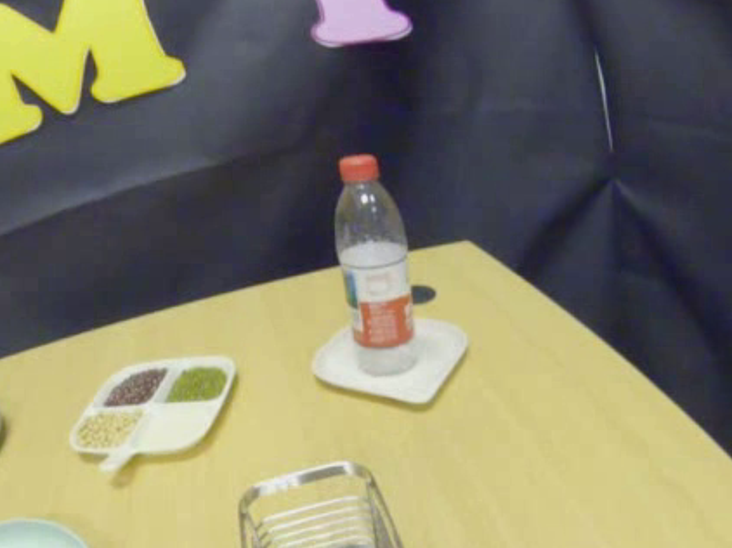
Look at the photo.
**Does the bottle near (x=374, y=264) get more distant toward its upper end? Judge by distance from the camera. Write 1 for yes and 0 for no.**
0

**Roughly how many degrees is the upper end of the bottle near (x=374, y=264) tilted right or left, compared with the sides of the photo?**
Left by 8°

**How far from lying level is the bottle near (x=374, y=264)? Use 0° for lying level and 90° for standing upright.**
82°

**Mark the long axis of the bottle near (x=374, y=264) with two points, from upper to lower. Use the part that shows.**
(x=356, y=154) and (x=388, y=374)

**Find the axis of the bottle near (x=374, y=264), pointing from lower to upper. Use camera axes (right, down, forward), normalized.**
x=-0.11, y=-0.96, z=-0.24

